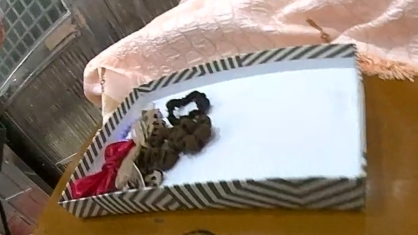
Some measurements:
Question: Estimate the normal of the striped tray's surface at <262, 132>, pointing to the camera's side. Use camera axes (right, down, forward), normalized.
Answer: x=-0.40, y=-0.77, z=-0.49

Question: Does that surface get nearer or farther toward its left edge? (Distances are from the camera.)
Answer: Farther.

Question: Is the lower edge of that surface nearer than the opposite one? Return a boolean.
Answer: True

